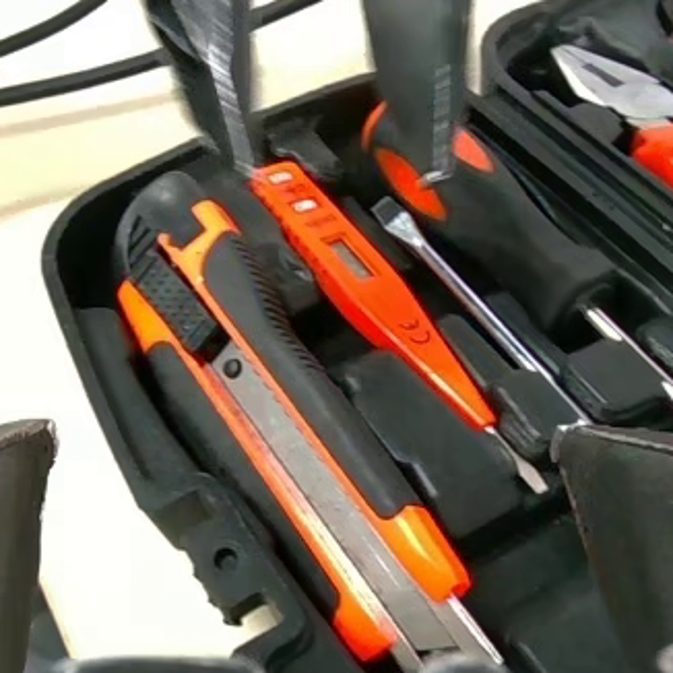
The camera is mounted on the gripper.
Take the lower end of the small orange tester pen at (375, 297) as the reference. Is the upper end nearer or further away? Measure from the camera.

further away

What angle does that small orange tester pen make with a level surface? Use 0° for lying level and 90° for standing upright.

2 degrees

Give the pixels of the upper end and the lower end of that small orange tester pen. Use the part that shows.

(262, 166) and (487, 428)

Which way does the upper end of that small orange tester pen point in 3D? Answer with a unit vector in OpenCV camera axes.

[-0.53, -0.67, 0.52]

